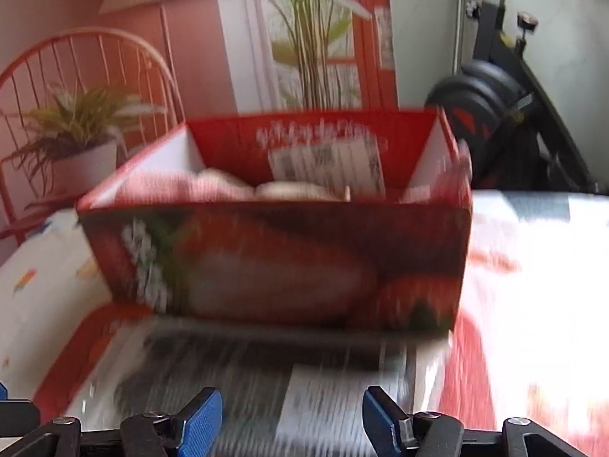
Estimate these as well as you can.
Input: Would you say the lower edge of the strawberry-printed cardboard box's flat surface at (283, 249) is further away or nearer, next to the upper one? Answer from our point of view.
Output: further away
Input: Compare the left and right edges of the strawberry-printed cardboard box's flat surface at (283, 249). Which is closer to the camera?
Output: right
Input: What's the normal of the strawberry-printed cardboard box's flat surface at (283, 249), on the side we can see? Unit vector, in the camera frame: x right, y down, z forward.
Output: (-0.21, 0.51, -0.84)
